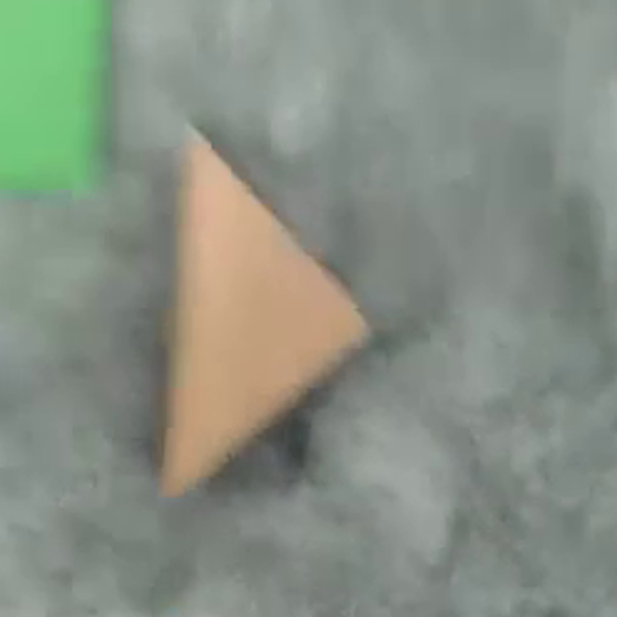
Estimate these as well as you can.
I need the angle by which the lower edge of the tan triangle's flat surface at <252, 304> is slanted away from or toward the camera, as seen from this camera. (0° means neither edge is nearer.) Away by 4 deg
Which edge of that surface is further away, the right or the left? Right
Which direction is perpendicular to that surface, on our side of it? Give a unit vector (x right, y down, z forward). [0.33, 0.06, -0.94]
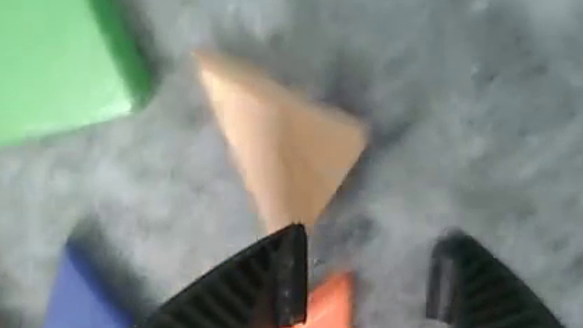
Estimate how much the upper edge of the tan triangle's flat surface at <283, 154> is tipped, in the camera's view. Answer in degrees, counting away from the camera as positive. -26
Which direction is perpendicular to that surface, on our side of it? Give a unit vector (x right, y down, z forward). [-0.11, 0.44, -0.89]
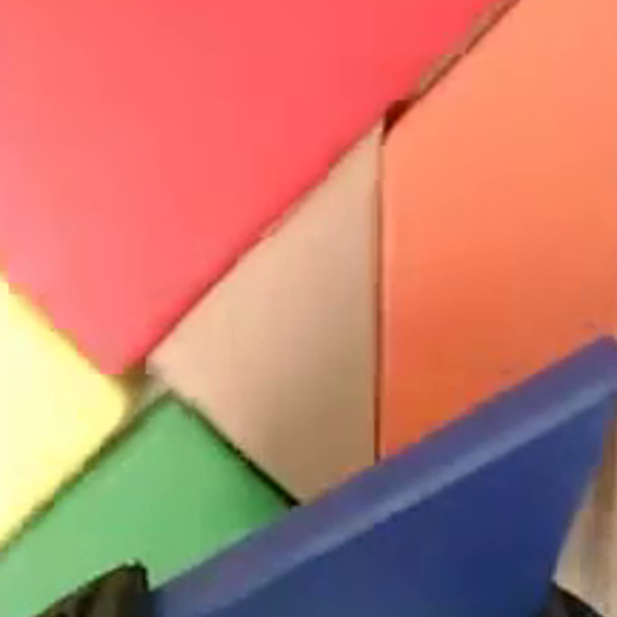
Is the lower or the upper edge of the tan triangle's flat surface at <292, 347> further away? Lower
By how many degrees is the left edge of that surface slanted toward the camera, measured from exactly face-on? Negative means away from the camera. -1
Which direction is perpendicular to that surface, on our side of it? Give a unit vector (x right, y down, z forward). [0.00, 0.23, -0.97]
